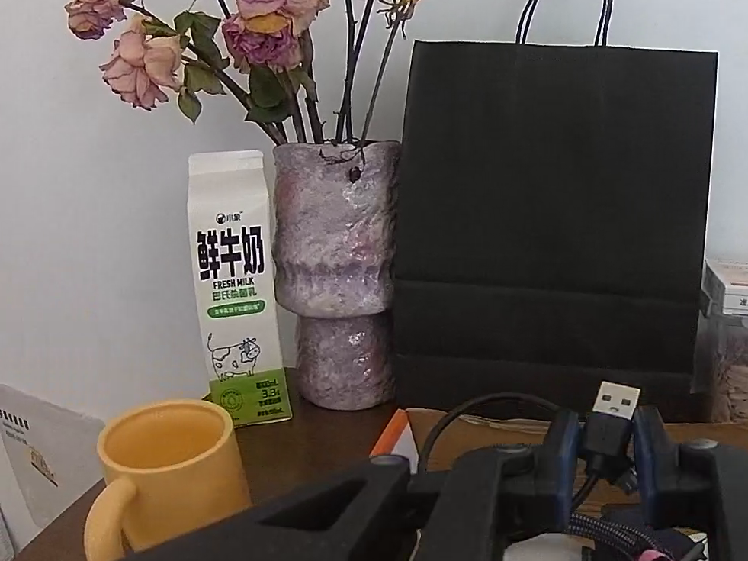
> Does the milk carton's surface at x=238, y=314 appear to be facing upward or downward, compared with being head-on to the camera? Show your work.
Normal (right, down, forward): x=0.28, y=0.19, z=-0.94
Result: Down.
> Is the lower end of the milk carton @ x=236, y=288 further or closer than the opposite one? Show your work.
Ends: lower x=255, y=424; upper x=232, y=150
Axis, upper to lower (right, down, forward): x=0.04, y=0.98, z=0.19
Result: Further.
